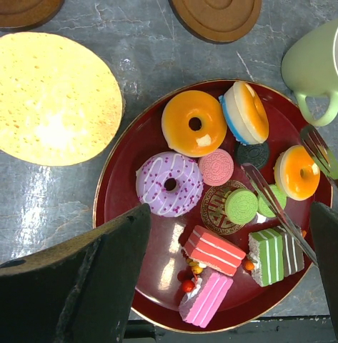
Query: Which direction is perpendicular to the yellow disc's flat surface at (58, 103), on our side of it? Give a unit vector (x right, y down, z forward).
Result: x=0.25, y=0.15, z=-0.96
